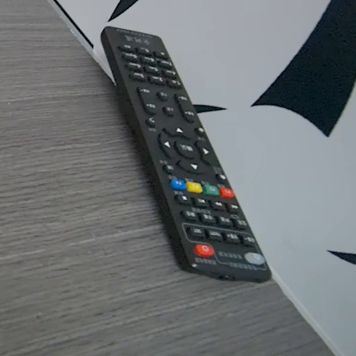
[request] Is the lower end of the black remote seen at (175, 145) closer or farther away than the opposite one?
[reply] closer
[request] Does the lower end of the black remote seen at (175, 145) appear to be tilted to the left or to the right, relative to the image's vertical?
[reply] right
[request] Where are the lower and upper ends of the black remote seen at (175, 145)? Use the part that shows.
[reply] (234, 286) and (122, 18)
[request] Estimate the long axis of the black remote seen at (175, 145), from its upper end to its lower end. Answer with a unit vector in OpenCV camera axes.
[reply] x=0.28, y=0.83, z=-0.49
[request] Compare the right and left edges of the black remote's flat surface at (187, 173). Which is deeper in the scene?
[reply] right
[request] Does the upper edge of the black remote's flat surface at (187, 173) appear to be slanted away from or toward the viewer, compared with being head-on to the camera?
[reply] away
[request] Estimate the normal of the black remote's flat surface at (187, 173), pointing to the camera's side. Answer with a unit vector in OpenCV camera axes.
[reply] x=0.58, y=-0.55, z=-0.60
